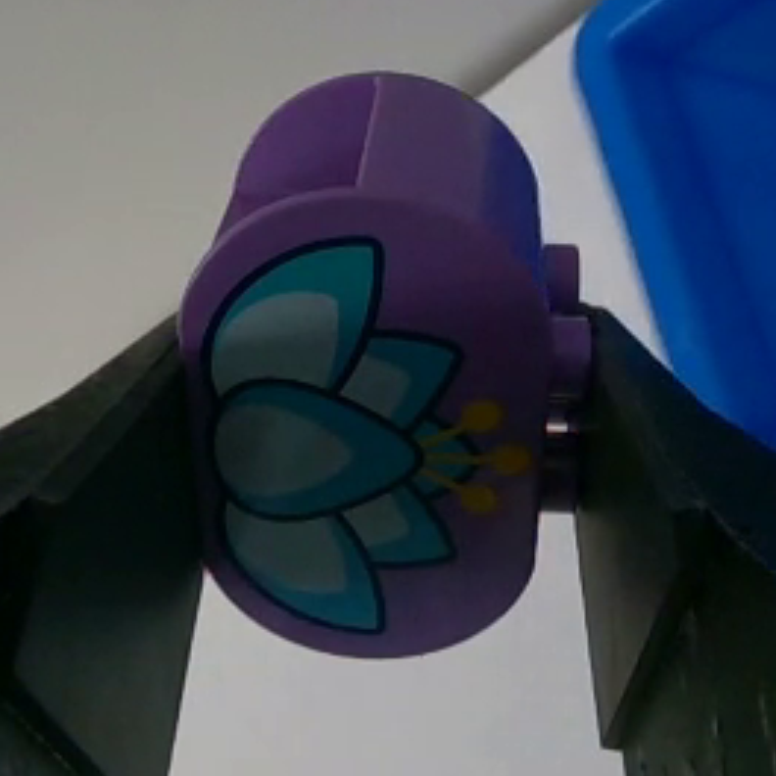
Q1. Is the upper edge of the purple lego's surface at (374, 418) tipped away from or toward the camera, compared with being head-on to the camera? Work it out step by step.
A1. Normal (right, down, forward): (-0.04, 0.55, -0.83)
Result: Toward the camera.

